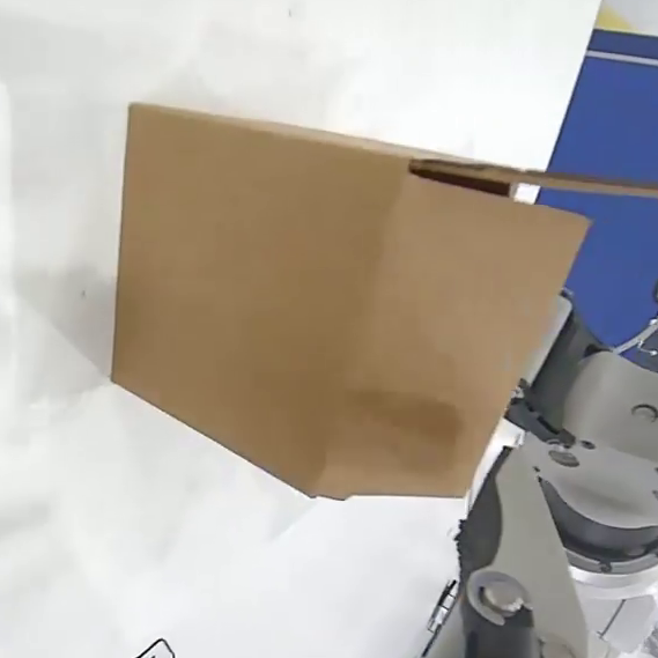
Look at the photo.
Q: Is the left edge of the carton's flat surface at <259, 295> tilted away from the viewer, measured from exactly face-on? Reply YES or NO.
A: YES
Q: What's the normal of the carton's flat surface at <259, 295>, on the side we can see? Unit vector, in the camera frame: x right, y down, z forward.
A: (-0.48, 0.12, -0.87)
